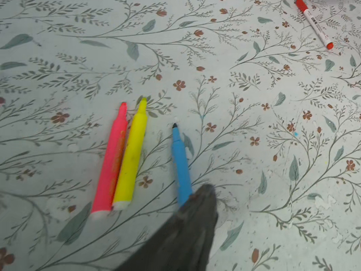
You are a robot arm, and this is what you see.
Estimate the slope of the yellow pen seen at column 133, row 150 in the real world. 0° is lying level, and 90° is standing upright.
2 deg.
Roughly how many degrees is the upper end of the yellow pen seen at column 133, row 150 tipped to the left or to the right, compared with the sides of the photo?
13 deg right.
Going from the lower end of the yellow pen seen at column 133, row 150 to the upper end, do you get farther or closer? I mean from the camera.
Farther.
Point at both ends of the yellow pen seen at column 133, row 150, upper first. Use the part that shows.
column 145, row 97 and column 119, row 210
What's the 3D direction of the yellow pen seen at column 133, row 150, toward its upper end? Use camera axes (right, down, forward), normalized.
[0.04, -0.90, 0.43]
